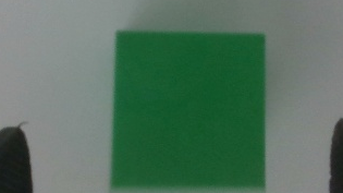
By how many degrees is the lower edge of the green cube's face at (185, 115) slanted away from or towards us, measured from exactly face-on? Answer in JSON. {"direction": "away", "degrees": 5}
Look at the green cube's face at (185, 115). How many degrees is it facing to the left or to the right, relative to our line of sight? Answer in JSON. {"direction": "right", "degrees": 6}
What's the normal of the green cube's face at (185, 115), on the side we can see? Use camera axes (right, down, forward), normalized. x=0.07, y=0.04, z=-1.00
